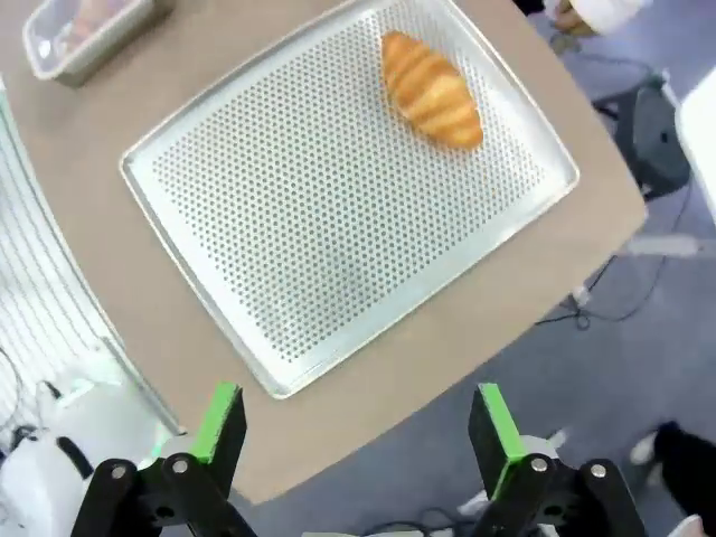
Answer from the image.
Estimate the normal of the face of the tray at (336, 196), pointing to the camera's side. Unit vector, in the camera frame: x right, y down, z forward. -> (0.06, 0.04, -1.00)
